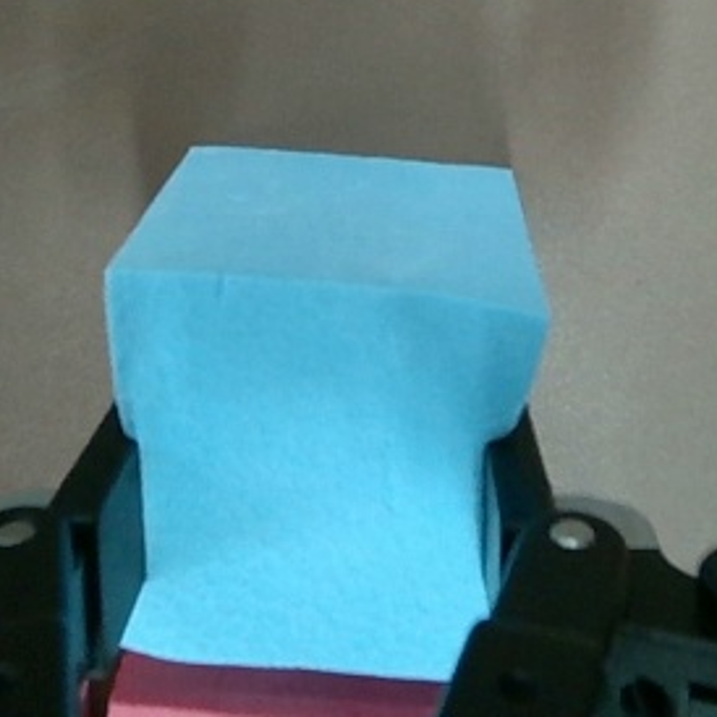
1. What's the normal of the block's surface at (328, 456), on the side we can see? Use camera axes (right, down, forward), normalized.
x=-0.02, y=0.49, z=-0.87
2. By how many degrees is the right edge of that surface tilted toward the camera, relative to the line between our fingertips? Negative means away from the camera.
0
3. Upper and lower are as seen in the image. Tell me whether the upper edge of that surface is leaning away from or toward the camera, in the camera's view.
Toward the camera.
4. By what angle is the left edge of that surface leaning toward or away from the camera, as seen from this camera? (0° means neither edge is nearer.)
3 degrees away from the camera.
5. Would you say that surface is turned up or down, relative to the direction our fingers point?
Down.
